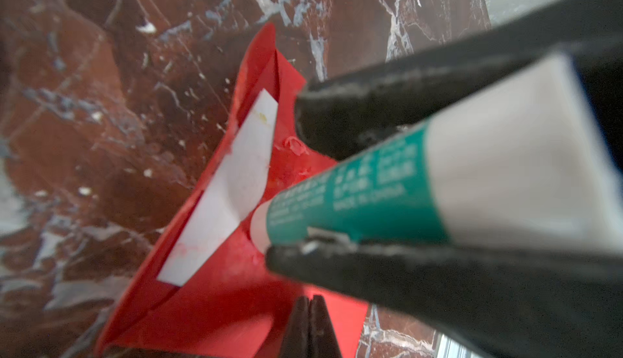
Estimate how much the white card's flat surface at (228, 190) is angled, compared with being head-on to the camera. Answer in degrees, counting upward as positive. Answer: 1
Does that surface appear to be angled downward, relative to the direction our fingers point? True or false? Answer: False.
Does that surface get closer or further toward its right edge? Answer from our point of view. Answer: Further.
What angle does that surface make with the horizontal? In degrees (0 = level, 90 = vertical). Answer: 4°.
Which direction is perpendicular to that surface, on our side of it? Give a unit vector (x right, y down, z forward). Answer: [0.56, -0.05, -0.83]
